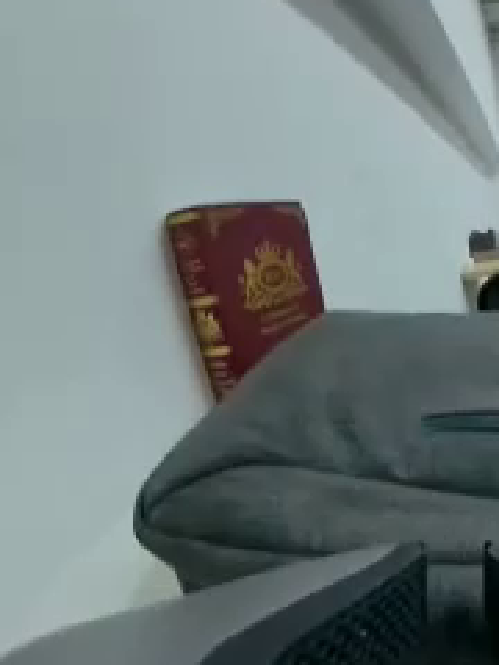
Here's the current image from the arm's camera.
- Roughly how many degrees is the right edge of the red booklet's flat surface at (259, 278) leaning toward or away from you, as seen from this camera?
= away from me by 44°
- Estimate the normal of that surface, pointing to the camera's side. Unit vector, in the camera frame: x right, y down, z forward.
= (0.67, -0.07, -0.74)
